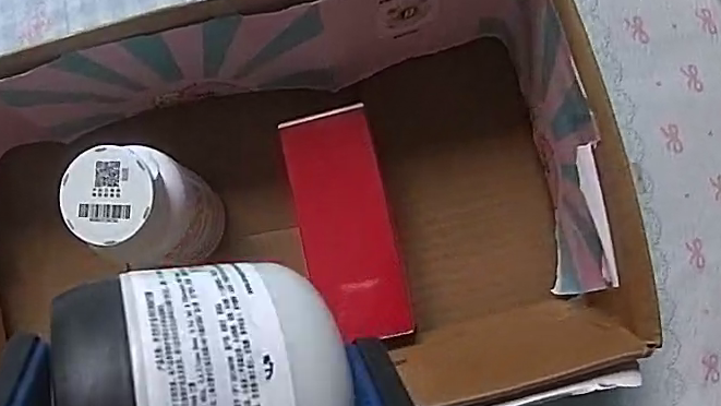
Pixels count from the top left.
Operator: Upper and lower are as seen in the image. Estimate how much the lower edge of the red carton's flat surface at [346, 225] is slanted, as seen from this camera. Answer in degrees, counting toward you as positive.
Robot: 2
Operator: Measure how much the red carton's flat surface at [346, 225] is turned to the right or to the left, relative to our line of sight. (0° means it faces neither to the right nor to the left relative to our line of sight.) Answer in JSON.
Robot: {"direction": "left", "degrees": 3}
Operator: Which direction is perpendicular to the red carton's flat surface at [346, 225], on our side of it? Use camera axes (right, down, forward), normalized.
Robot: [-0.04, -0.07, -1.00]
